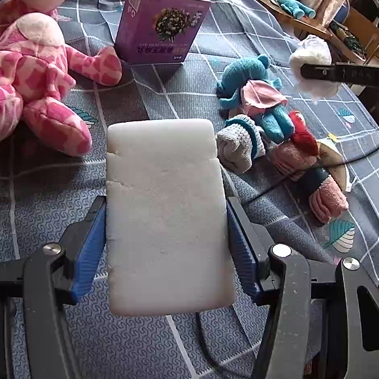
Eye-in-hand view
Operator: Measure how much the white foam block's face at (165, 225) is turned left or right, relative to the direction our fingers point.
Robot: 1 degree right
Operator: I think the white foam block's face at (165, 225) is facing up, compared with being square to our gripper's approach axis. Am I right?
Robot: Yep
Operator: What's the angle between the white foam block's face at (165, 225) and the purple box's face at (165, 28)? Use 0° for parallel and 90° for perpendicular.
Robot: 87 degrees
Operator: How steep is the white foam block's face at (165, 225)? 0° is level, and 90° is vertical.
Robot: 20 degrees
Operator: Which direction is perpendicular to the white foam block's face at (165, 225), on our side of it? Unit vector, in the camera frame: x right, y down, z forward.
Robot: x=0.11, y=-0.26, z=-0.96
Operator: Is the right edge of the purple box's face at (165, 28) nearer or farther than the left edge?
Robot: Farther
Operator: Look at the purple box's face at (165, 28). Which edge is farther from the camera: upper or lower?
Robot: The lower edge
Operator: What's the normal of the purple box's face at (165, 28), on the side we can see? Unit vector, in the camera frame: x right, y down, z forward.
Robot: x=0.44, y=0.86, z=-0.24
